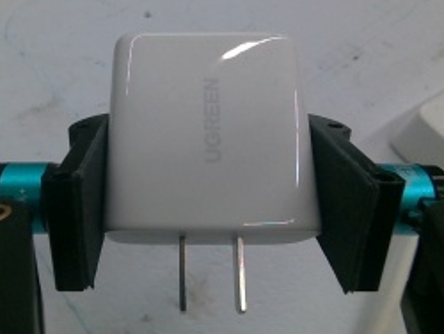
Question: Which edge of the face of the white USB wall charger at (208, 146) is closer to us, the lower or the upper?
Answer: the lower edge

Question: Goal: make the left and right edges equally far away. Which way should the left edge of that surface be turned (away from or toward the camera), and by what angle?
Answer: turn it 5° away from the camera

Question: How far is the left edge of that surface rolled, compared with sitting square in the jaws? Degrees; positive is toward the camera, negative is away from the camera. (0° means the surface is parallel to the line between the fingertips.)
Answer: -1

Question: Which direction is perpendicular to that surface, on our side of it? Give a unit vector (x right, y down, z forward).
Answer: x=0.12, y=-0.26, z=-0.96

